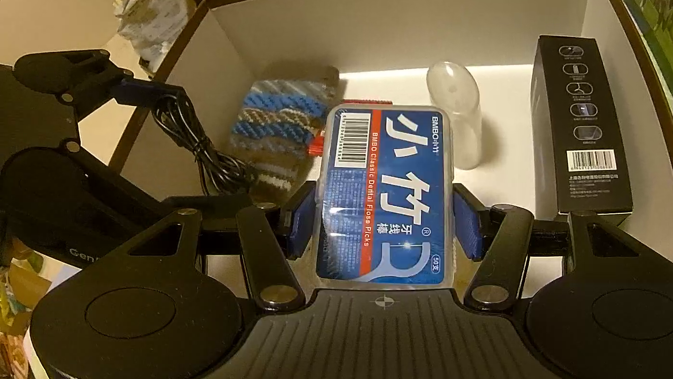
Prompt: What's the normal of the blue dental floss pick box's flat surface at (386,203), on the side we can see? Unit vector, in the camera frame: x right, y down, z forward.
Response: [-0.16, -0.34, -0.93]

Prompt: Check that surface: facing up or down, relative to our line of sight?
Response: Up

